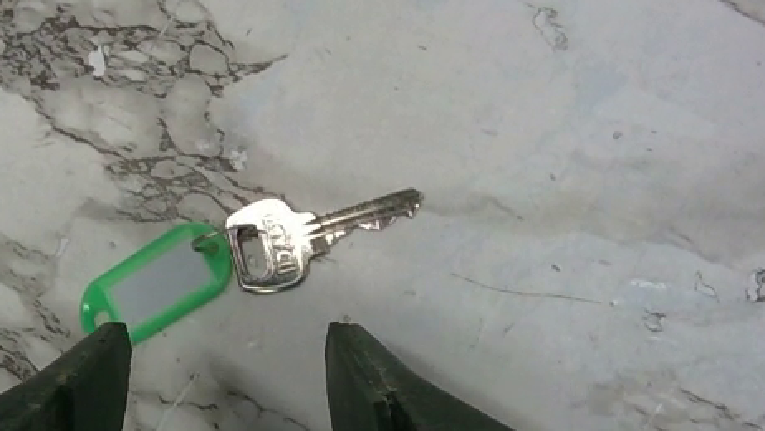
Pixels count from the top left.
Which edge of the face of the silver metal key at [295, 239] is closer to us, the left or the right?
Right
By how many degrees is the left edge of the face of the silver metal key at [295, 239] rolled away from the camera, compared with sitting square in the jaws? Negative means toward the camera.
16
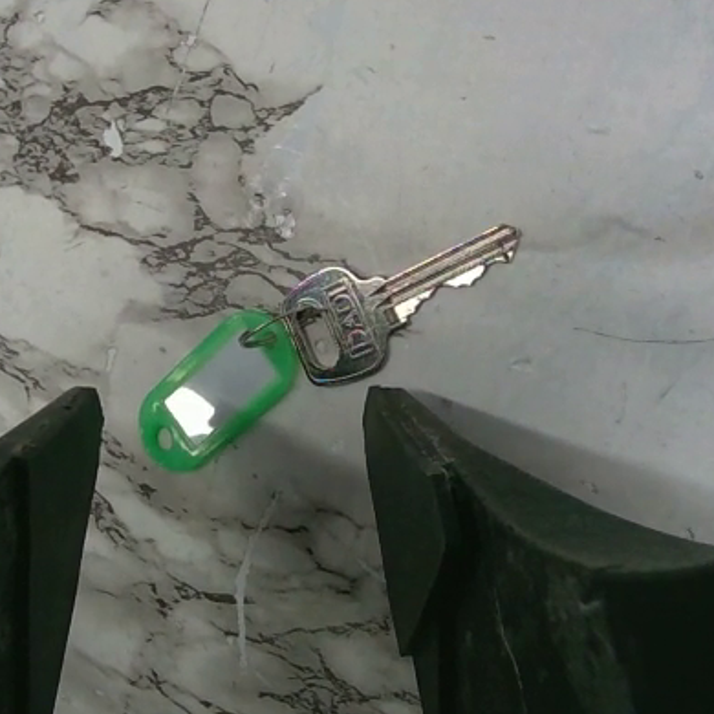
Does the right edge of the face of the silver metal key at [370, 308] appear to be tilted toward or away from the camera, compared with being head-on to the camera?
Toward
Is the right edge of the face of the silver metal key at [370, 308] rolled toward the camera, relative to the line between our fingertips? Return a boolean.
True
